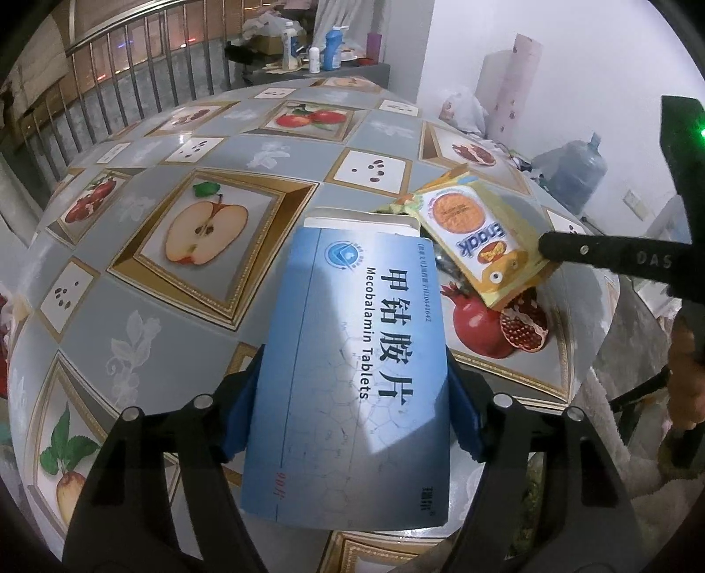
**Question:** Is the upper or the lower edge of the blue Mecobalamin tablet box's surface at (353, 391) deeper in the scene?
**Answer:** The upper edge.

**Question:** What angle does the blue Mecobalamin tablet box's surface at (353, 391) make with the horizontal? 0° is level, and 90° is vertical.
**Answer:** 2°.

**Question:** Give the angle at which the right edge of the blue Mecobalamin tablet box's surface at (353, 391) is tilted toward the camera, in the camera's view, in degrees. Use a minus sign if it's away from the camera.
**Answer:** -3

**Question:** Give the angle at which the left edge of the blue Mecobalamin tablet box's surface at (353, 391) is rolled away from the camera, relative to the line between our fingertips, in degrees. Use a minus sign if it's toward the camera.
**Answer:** -2

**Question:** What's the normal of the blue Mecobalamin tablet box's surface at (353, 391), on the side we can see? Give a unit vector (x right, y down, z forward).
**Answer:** (0.05, -0.58, -0.81)

